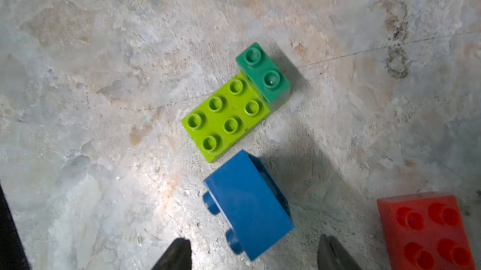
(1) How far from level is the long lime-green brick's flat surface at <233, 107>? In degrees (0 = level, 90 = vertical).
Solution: 2°
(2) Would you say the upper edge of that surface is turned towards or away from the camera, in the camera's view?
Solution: away
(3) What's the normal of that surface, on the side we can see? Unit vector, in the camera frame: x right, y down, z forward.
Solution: [-0.12, -0.08, -0.99]
